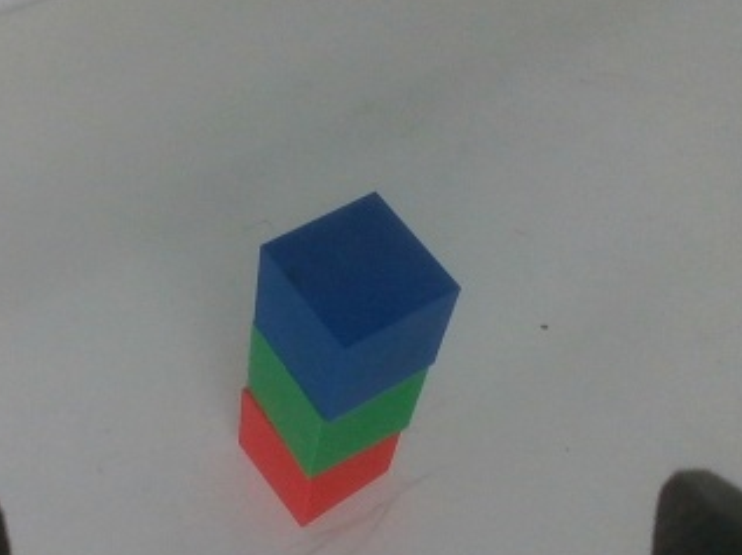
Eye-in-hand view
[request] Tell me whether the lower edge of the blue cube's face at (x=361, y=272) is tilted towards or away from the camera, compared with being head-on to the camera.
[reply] Towards
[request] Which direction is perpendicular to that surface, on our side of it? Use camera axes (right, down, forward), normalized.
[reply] x=0.11, y=-0.55, z=-0.83
